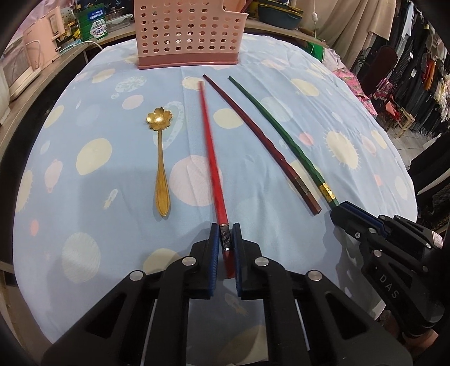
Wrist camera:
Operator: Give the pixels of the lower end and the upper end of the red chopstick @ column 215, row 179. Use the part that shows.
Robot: column 233, row 277 and column 200, row 81
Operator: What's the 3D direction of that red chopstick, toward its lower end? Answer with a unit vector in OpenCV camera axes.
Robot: (0.17, 0.87, -0.46)
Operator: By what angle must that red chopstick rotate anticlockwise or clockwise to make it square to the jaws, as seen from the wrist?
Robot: turn it clockwise by 13°
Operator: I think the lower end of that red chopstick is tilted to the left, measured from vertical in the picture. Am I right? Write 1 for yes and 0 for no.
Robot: 0
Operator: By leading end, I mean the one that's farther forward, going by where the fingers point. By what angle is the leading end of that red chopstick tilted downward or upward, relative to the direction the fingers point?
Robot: up by 47°
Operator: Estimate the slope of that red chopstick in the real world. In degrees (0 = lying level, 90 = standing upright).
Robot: 1°
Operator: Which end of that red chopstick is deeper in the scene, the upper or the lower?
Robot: upper
